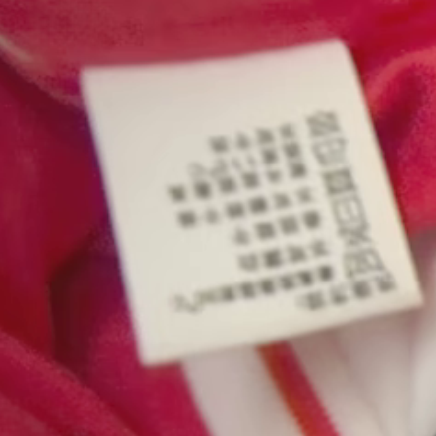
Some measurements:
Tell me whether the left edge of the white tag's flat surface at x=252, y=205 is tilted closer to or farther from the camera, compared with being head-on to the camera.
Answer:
Farther
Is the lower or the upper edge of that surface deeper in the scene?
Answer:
Upper
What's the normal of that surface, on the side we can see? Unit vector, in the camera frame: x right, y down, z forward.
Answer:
[-0.23, -0.49, -0.84]
